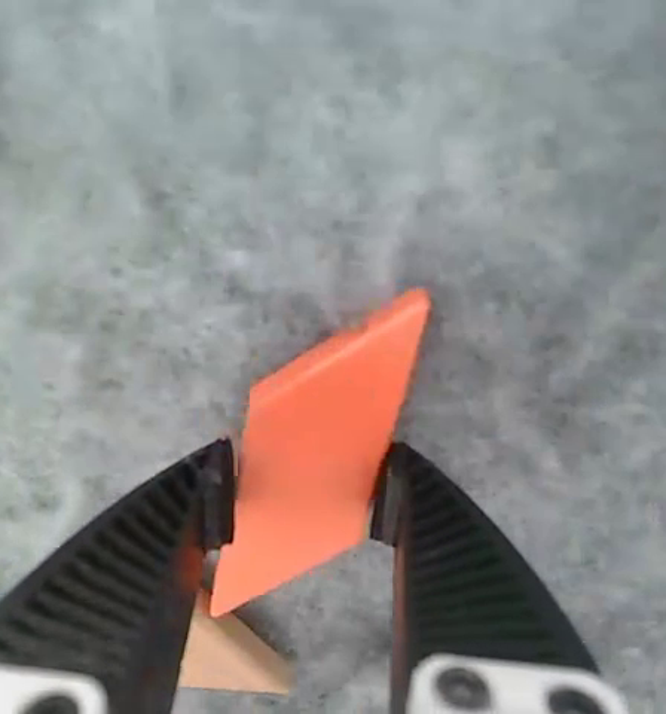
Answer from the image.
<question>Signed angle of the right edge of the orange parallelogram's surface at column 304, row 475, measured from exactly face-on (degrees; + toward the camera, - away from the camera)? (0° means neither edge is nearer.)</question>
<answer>-2</answer>
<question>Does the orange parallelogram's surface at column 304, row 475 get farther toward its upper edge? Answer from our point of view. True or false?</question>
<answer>false</answer>
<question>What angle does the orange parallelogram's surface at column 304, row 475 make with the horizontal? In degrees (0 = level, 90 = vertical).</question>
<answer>2 degrees</answer>
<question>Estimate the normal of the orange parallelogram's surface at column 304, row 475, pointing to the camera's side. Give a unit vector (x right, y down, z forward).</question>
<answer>x=0.07, y=0.44, z=-0.90</answer>
